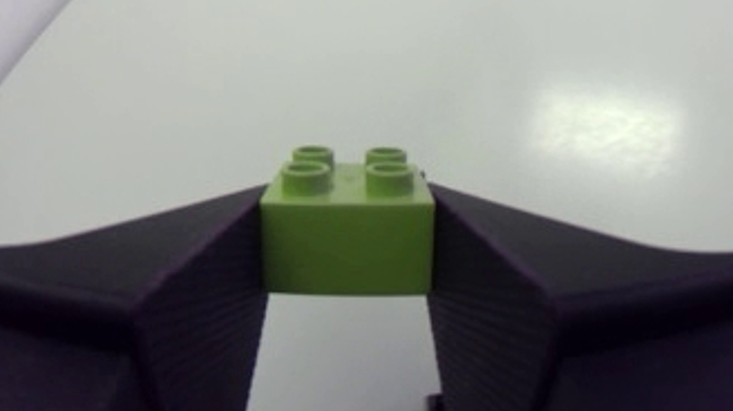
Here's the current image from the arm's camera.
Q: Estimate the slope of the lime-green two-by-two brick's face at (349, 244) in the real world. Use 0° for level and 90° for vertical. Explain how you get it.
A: Normal (right, down, forward): x=0.02, y=0.34, z=-0.94
Up: x=-0.30, y=-0.43, z=-0.85
Result: 50 degrees
